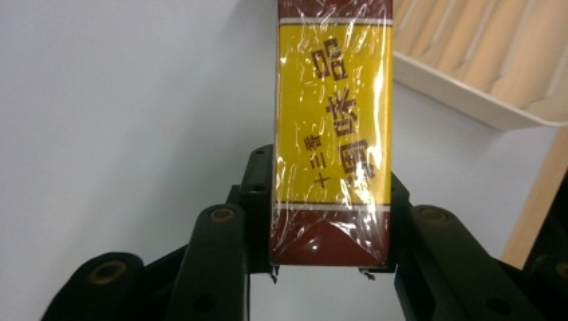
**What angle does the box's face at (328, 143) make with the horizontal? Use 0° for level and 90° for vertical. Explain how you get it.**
Normal (right, down, forward): x=-0.04, y=0.03, z=-1.00
Up: x=-0.02, y=-0.08, z=-1.00
Result: 6 degrees.

